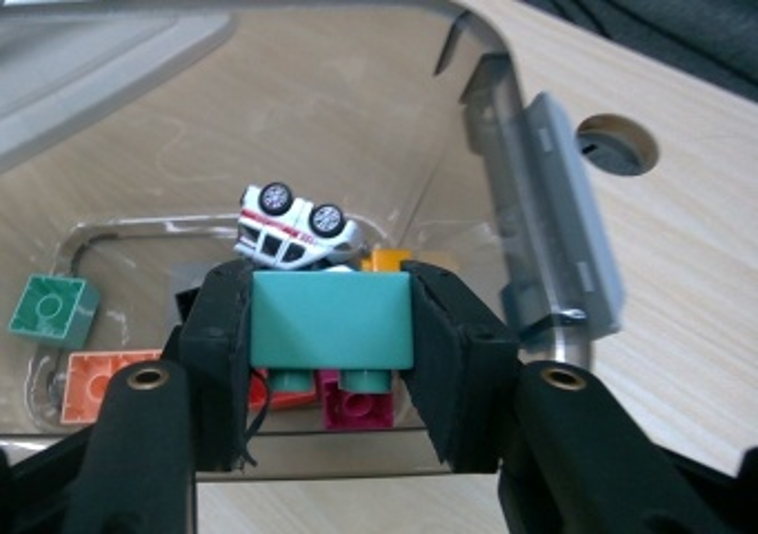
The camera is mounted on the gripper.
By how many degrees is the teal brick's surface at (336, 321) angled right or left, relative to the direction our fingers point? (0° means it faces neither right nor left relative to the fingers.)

left by 1°

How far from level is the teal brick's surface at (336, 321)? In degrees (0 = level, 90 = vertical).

11°

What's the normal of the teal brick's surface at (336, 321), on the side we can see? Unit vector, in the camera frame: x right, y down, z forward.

[0.17, -0.24, -0.95]

